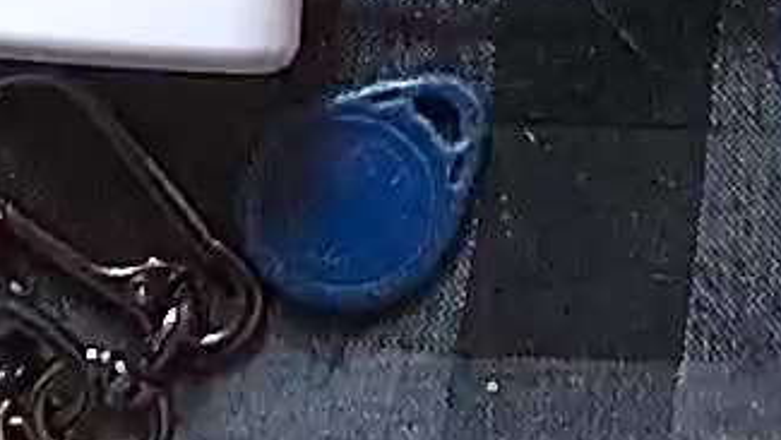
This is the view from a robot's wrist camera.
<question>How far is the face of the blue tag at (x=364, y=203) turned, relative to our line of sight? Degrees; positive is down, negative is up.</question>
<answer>6</answer>
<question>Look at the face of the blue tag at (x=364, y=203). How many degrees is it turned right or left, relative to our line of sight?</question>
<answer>0 degrees</answer>
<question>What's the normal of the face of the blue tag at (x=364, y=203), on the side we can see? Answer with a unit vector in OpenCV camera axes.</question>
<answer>x=0.02, y=0.12, z=-0.99</answer>
